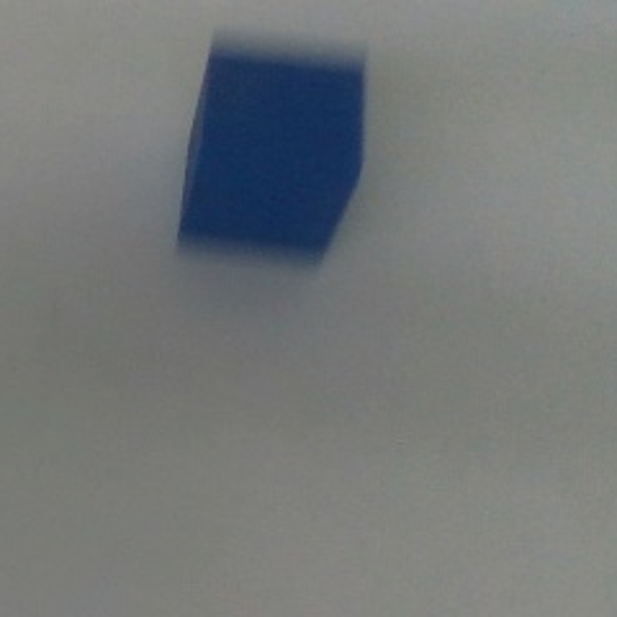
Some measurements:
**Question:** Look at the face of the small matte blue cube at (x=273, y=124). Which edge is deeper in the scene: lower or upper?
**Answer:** Upper.

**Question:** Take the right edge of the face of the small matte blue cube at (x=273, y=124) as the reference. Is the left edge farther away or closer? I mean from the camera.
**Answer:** Closer.

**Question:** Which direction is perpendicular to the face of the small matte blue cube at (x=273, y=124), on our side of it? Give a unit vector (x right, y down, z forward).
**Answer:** [0.23, -0.56, -0.80]

